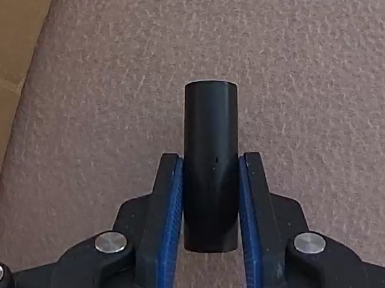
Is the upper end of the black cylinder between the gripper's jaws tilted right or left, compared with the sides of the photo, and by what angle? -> 1 deg left.
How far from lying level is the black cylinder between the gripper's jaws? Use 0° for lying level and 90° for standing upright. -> 5 deg.
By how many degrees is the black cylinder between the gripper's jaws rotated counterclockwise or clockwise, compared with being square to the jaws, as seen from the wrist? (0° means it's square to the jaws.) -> 2 deg counterclockwise.
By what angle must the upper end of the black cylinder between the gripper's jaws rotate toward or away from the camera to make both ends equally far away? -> 0 deg.
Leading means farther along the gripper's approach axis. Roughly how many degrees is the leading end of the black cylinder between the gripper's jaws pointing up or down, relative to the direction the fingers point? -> 61 deg up.
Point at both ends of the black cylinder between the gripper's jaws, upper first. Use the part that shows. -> column 207, row 80 and column 211, row 252
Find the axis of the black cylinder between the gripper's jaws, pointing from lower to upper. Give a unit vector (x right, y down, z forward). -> (-0.02, -1.00, 0.05)
